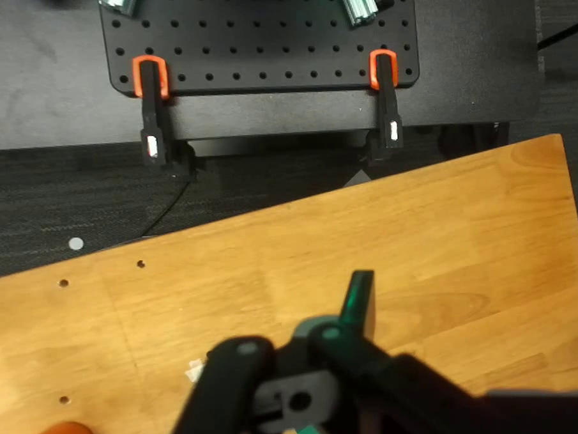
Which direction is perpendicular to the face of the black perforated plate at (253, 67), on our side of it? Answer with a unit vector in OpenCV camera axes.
(0.01, 0.06, -1.00)
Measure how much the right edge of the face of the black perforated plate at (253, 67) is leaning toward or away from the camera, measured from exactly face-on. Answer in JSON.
{"direction": "toward", "degrees": 3}
